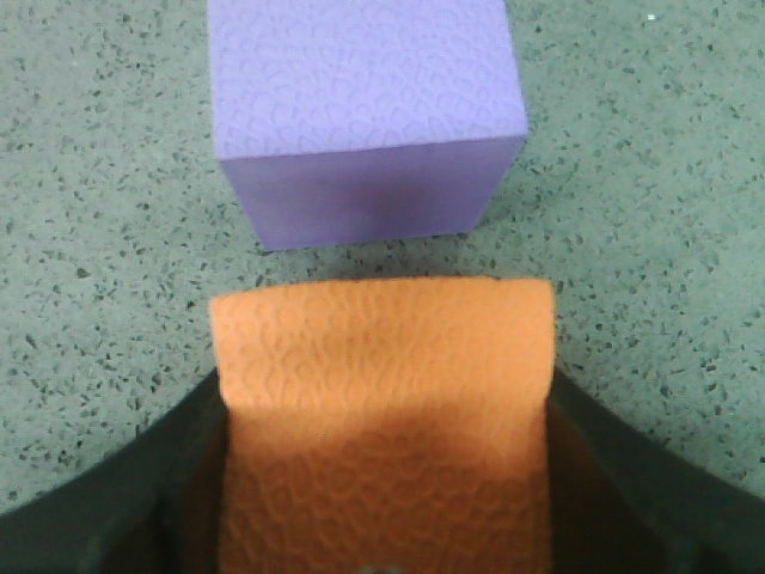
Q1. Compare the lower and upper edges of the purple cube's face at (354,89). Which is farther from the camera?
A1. The upper edge

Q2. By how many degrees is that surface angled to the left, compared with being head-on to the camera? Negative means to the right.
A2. 0

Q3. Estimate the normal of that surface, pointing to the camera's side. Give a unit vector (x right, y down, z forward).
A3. (0.04, -0.21, -0.98)

